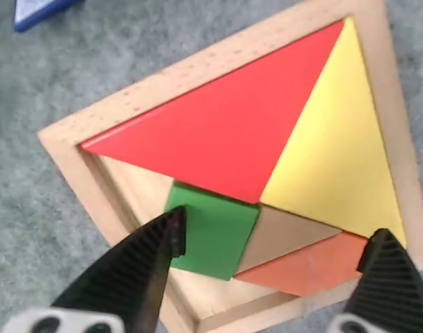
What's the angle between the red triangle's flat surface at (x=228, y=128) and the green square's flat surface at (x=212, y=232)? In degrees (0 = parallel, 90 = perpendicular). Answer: 2 degrees
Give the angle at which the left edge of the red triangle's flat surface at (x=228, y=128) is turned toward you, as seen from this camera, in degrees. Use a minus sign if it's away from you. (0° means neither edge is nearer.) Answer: 7
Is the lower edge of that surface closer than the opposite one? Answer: no
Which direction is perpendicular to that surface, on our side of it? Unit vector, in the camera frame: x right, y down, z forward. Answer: (0.07, 0.40, -0.91)
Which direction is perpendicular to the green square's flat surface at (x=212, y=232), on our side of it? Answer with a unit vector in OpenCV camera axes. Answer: (0.03, 0.40, -0.92)
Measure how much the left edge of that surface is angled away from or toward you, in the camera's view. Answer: toward by 2 degrees
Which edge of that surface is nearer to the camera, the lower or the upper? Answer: upper
